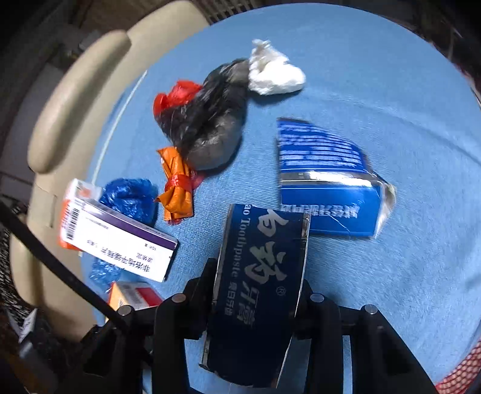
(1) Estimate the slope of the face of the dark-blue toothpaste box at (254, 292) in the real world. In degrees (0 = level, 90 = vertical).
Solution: 16°
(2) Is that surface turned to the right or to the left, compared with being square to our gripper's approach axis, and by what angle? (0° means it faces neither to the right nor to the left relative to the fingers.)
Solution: 11° to the left
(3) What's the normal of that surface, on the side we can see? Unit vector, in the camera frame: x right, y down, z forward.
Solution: x=-0.18, y=-0.40, z=-0.90
